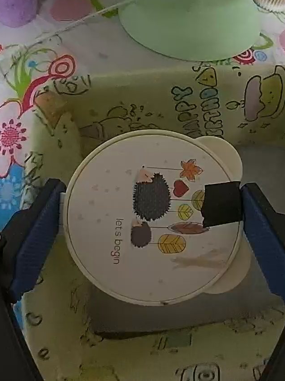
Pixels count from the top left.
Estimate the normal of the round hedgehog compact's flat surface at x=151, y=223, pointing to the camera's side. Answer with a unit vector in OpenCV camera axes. (0.06, -0.20, -0.98)
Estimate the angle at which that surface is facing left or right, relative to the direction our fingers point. 5° right.
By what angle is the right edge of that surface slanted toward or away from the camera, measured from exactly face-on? 5° away.
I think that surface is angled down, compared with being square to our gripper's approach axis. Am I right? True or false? False.
